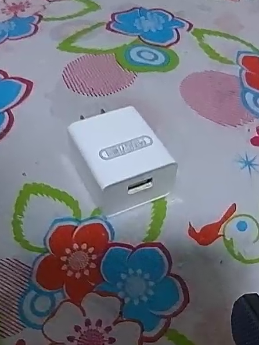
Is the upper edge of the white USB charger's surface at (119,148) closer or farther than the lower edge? farther
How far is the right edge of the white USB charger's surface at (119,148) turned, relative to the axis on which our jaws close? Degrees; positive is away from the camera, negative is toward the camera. -1
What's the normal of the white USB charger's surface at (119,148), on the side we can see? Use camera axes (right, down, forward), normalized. (0.03, -0.65, -0.76)
